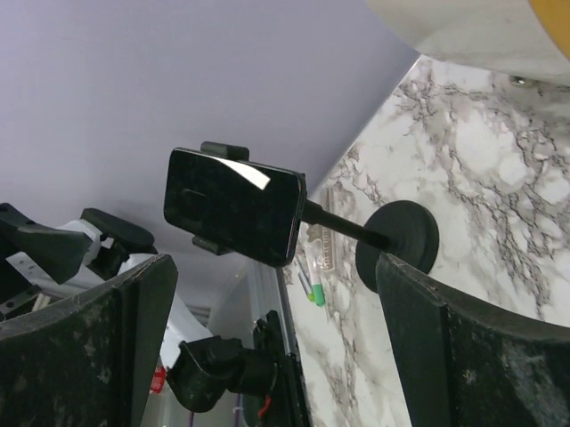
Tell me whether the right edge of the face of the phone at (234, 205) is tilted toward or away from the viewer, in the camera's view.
Toward the viewer
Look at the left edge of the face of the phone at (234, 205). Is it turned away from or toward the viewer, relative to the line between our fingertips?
Away from the viewer
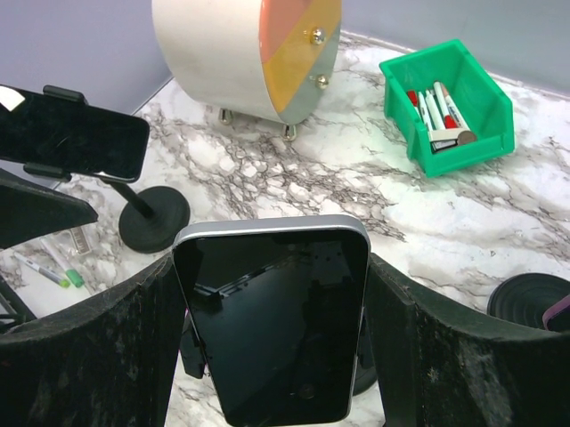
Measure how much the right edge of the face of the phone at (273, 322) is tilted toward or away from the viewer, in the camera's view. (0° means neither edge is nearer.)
Toward the viewer by 3°
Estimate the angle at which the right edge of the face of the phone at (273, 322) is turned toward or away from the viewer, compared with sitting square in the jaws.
0°
